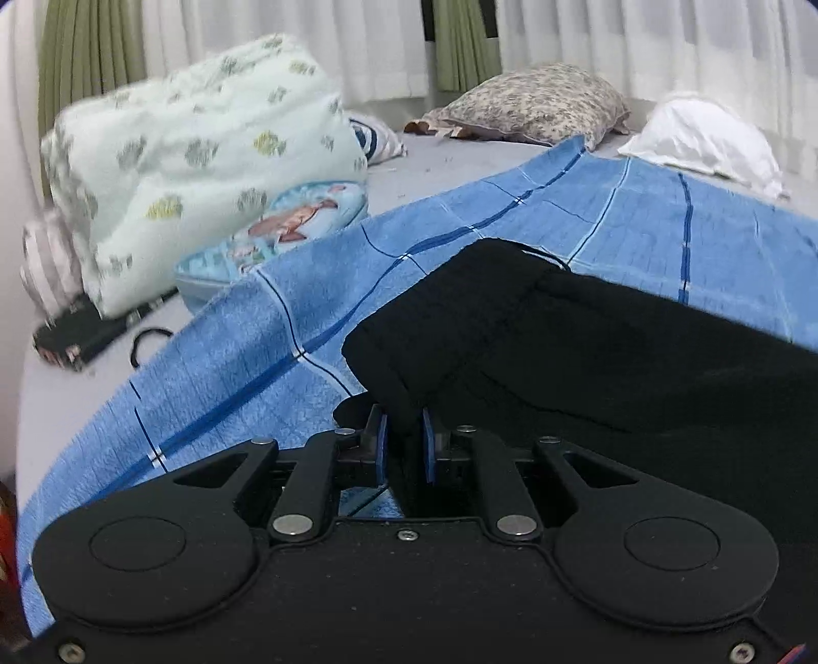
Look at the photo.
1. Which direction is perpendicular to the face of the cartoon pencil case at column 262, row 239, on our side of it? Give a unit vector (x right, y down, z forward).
x=-0.04, y=-0.79, z=-0.61
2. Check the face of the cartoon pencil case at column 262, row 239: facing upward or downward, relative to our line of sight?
upward
